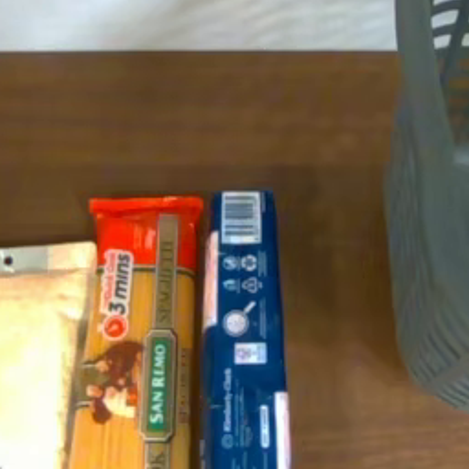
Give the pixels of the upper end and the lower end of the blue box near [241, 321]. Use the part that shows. [240, 191] and [242, 468]
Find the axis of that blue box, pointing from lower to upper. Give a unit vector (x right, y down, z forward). x=0.00, y=-0.91, z=0.42
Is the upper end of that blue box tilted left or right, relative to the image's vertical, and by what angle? 0 degrees
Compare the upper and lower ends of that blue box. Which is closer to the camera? the lower end
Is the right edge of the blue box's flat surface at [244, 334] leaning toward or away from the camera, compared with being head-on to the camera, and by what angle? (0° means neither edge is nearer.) 1 degree toward the camera
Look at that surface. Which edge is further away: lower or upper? the upper edge
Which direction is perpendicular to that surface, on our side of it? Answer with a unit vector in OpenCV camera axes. x=-0.03, y=-0.42, z=-0.91
